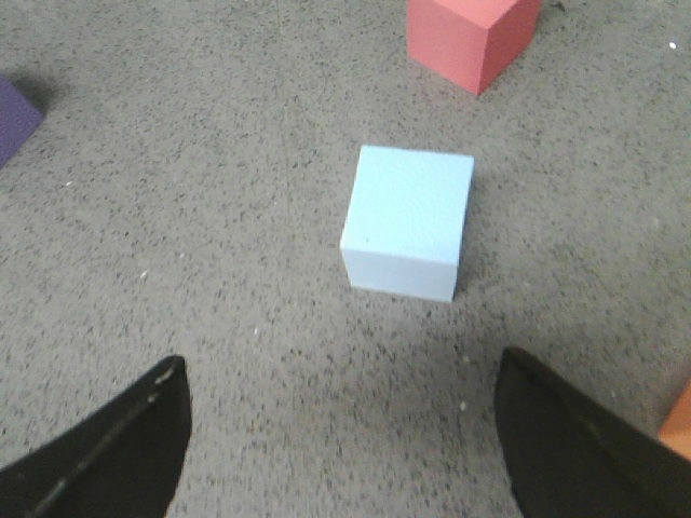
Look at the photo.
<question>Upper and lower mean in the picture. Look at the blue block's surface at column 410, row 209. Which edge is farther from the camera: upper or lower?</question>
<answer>The upper edge.</answer>
